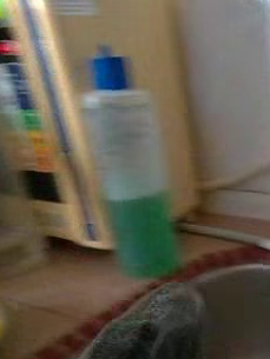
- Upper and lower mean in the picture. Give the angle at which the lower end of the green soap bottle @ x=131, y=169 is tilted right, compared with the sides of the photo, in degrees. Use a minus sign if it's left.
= 11
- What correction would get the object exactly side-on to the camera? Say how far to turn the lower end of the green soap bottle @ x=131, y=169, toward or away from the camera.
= Turn it toward the camera by 10 degrees.
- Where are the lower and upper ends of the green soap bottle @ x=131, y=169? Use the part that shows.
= x=152, y=277 and x=107, y=47
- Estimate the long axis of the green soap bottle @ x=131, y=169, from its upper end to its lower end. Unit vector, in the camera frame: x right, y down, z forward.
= x=0.15, y=0.97, z=0.19
